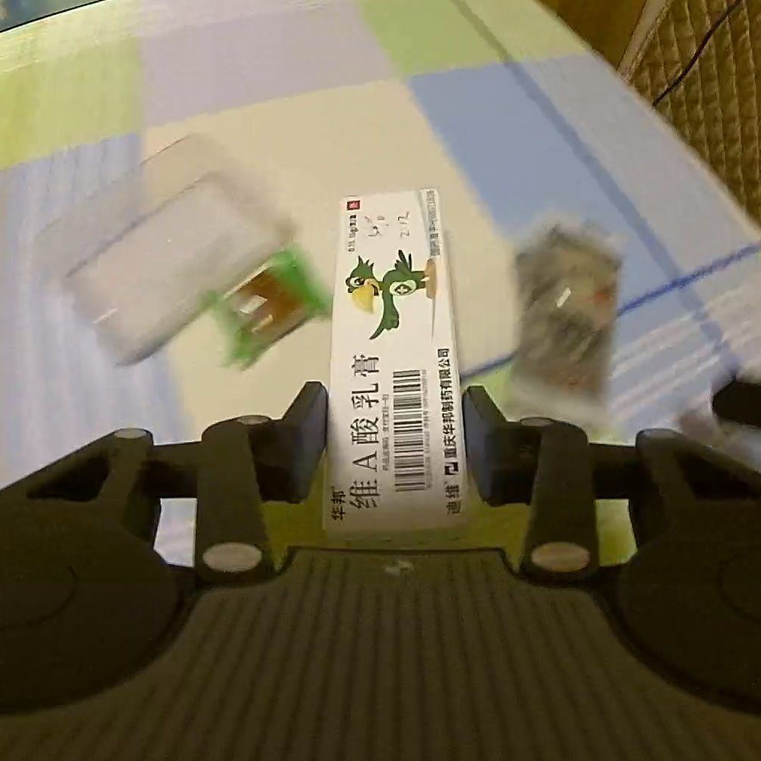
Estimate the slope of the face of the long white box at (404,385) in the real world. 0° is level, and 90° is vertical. 12 degrees.
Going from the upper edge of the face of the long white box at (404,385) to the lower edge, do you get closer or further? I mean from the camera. Closer.
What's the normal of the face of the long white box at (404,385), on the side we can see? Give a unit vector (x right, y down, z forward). x=-0.03, y=-0.54, z=-0.84
